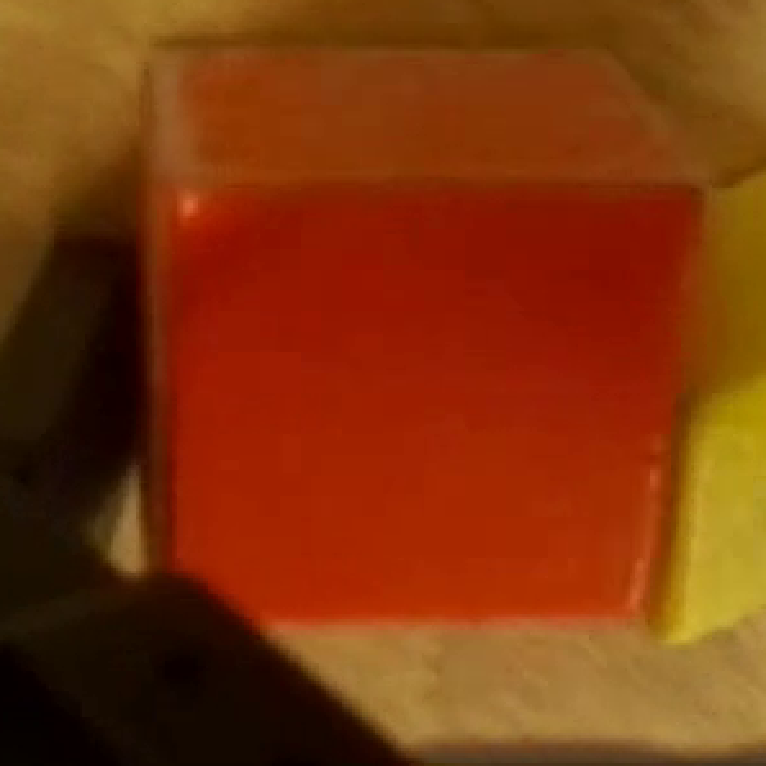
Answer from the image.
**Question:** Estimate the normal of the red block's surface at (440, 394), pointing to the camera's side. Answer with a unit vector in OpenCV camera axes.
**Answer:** [0.18, 0.50, -0.85]

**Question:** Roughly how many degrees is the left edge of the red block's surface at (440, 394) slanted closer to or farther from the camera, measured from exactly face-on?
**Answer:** Closer by 14 degrees

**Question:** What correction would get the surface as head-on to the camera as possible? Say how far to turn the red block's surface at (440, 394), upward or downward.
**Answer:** Turn it up by 31 degrees

